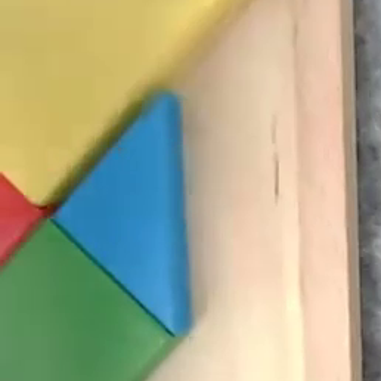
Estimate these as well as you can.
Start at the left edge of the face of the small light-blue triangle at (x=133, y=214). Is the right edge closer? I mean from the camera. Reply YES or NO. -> YES
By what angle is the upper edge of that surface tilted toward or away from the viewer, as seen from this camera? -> Toward by 3°
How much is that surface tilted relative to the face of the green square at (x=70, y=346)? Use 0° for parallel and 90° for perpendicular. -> 1°
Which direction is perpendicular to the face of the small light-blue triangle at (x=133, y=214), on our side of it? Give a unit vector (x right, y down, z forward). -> x=-0.43, y=0.01, z=-0.90
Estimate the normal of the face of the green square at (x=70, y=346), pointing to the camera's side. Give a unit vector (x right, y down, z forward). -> x=-0.43, y=0.03, z=-0.90
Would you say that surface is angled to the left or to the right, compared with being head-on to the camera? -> Left
